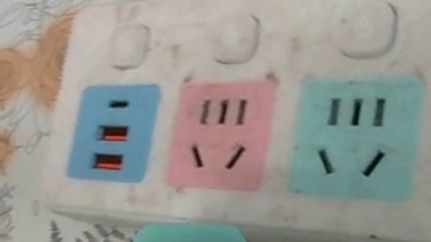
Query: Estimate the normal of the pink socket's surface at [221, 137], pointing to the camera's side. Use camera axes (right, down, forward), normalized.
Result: (-0.48, -0.30, -0.82)
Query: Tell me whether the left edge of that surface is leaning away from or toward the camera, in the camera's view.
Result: Away from the camera.
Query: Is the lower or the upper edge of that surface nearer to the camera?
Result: The lower edge.
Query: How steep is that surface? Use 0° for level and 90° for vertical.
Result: 0°.
